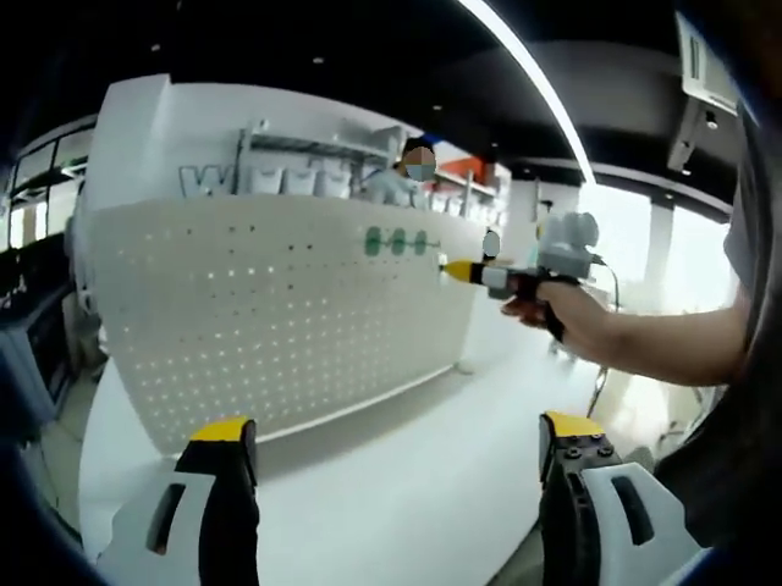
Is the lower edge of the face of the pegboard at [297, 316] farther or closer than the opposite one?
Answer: Farther
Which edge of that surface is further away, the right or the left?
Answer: The right edge
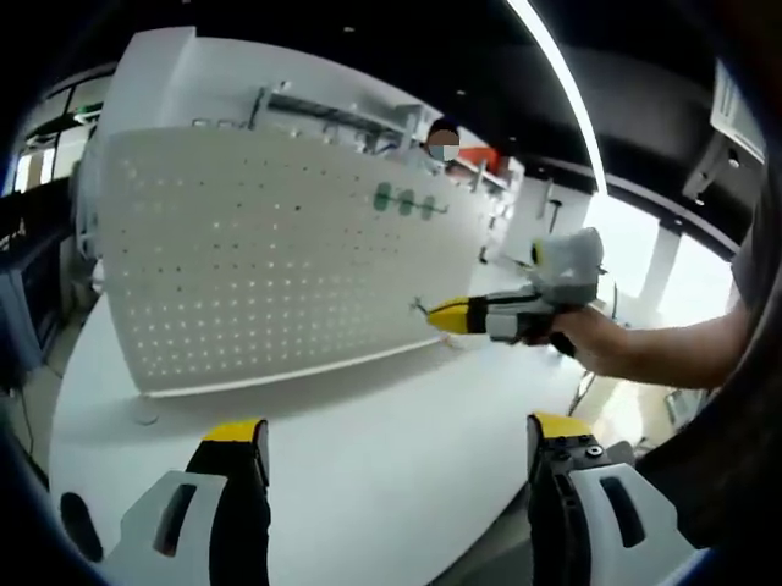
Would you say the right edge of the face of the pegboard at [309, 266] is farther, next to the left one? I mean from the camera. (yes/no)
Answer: Yes
